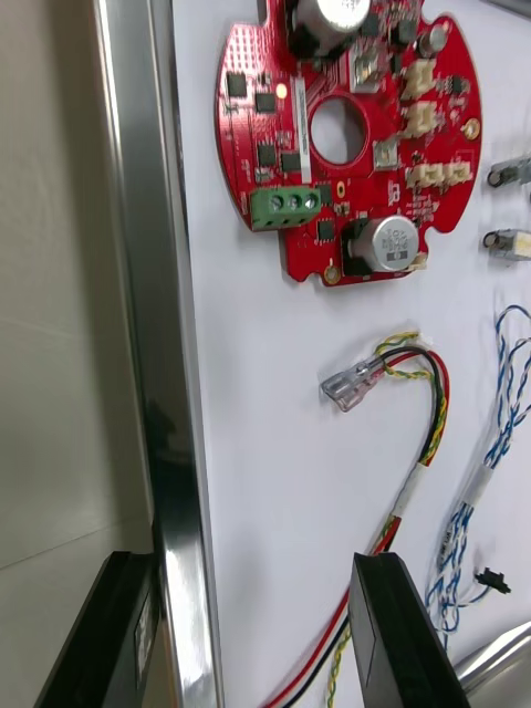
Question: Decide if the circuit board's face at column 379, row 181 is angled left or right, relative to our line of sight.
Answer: right

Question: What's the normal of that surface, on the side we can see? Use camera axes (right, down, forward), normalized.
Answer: x=0.32, y=0.20, z=-0.93

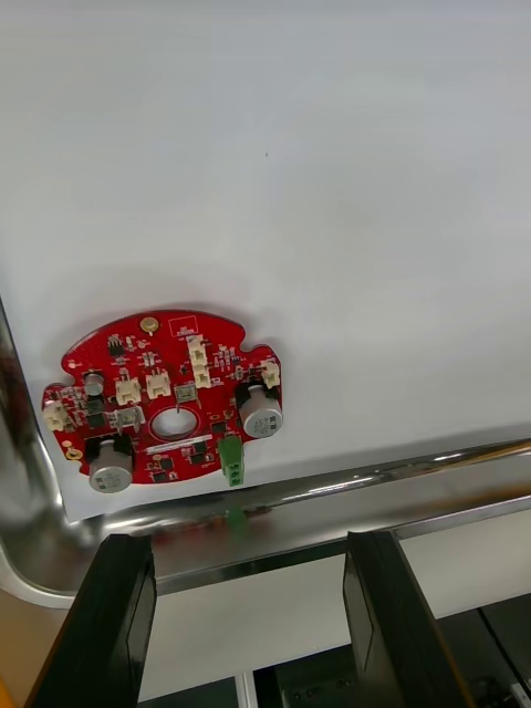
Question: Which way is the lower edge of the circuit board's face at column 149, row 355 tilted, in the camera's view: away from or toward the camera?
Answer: away from the camera

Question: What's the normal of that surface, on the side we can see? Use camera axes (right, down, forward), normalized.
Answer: x=0.25, y=0.59, z=-0.77

